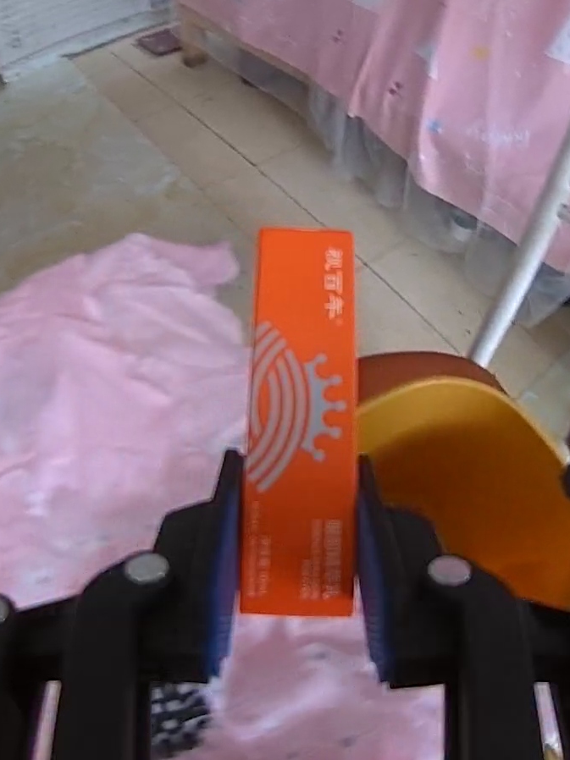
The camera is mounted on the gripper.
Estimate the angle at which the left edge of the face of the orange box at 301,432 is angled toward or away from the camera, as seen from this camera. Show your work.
Normal (right, down, forward): x=0.04, y=-0.30, z=-0.95
Result: toward the camera by 4°
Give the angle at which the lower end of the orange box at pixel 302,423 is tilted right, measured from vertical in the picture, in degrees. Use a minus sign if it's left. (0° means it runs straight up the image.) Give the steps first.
Ends: lower 296,615; upper 307,229
Result: -2
